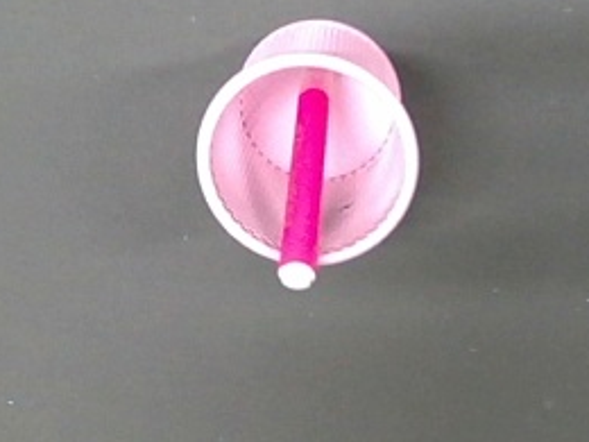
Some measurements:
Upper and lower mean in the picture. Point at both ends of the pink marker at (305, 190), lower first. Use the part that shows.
(295, 289) and (315, 89)
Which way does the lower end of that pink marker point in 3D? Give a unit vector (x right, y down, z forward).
[-0.09, 0.83, -0.54]
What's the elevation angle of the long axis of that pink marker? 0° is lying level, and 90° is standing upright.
55°
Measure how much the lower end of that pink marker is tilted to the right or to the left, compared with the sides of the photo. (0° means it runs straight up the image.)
left by 6°
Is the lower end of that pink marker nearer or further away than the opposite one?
nearer
